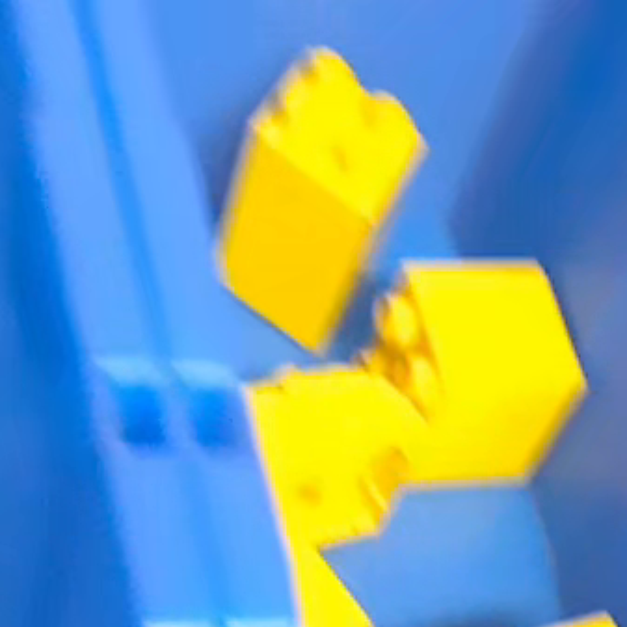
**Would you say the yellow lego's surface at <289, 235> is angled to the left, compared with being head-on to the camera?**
yes

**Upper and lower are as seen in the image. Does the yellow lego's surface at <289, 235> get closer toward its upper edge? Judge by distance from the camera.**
yes

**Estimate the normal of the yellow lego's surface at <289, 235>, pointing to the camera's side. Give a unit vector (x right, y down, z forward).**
x=-0.30, y=0.52, z=-0.80

